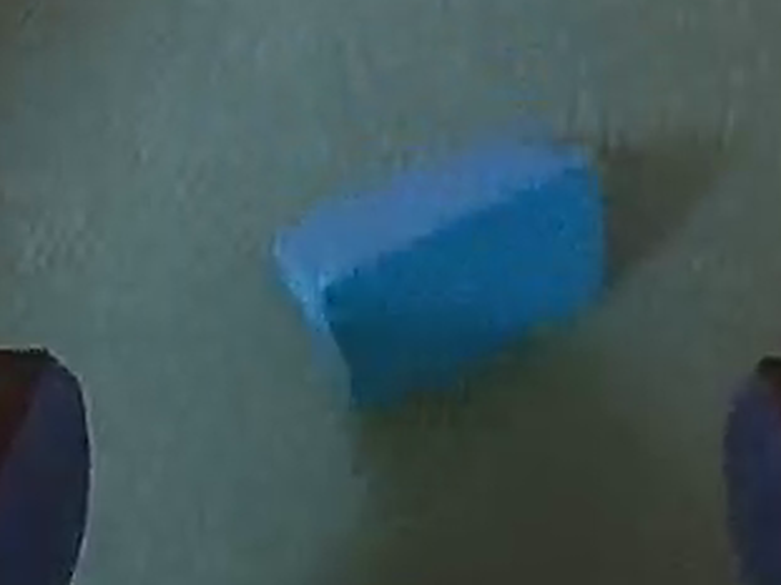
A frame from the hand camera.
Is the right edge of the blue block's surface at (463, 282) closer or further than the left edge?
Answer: further
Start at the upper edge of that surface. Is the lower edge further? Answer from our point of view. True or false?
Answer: true
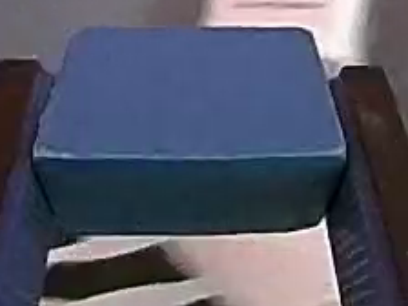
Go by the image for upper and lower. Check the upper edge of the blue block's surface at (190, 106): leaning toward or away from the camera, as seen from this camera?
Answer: away
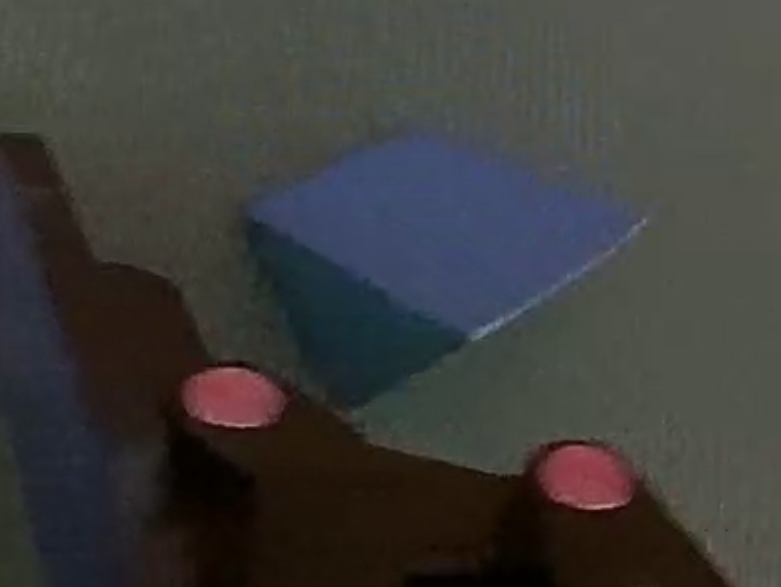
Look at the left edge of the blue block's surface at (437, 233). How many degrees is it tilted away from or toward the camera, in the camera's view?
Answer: 0°
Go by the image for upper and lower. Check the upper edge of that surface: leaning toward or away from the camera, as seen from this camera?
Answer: away
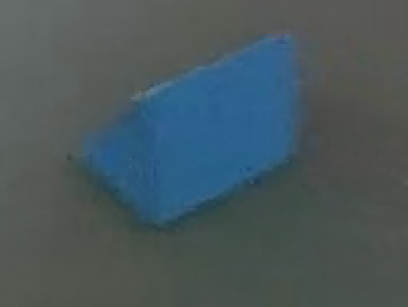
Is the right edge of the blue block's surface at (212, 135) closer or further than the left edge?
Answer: further
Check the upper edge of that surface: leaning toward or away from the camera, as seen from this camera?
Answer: toward
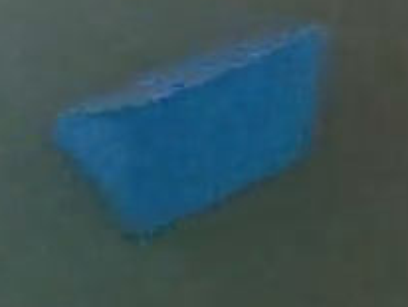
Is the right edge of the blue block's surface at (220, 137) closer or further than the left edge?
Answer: further
